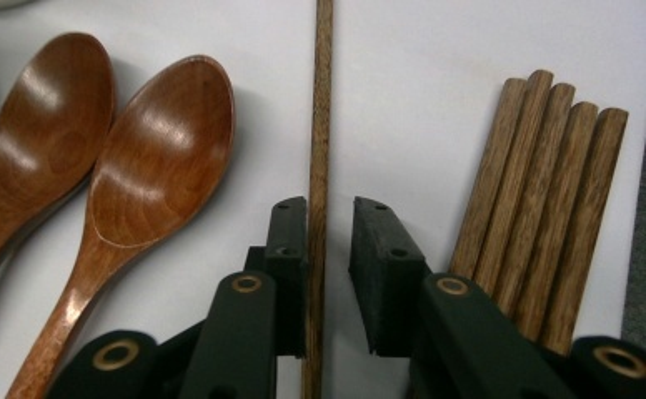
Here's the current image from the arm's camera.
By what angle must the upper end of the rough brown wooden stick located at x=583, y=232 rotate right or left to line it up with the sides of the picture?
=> turn it left by 15 deg
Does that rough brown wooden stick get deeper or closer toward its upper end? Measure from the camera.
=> deeper
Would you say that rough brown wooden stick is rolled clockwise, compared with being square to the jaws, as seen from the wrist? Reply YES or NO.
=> YES
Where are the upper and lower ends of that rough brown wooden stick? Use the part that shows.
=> x=616, y=108 and x=552, y=349
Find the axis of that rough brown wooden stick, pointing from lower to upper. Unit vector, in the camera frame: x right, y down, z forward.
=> x=0.41, y=-0.87, z=0.28
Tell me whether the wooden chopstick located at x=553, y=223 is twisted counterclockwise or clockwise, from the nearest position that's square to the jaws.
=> clockwise
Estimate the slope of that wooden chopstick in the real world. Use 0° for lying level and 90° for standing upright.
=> 4 deg
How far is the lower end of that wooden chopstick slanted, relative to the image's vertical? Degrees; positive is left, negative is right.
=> 15
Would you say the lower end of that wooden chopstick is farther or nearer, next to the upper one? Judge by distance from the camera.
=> nearer
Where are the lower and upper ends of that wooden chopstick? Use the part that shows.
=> x=522, y=336 and x=586, y=103
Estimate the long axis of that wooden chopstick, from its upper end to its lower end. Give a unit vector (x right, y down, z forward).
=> x=-0.39, y=0.88, z=-0.26
